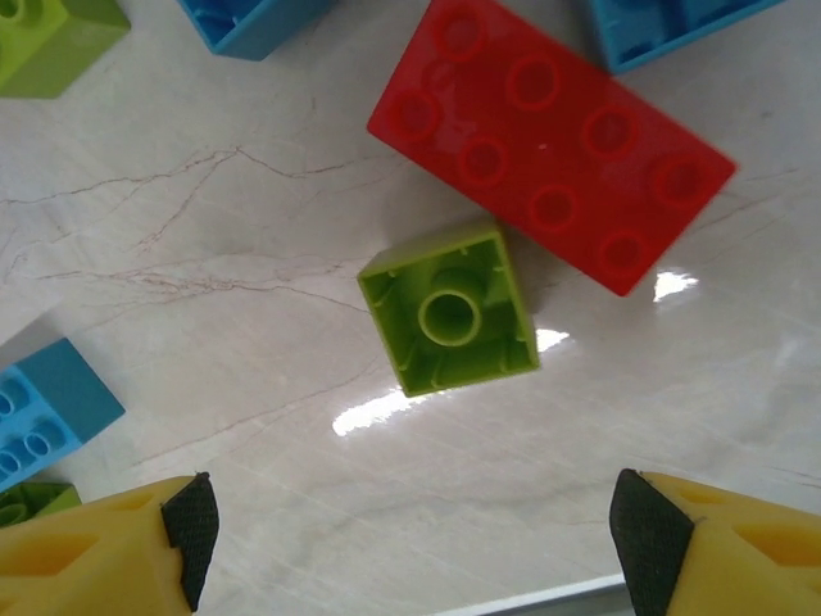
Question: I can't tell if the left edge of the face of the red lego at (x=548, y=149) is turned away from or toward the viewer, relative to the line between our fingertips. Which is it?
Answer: Away.

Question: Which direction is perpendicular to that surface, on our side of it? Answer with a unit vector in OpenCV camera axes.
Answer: x=-0.21, y=0.34, z=-0.91

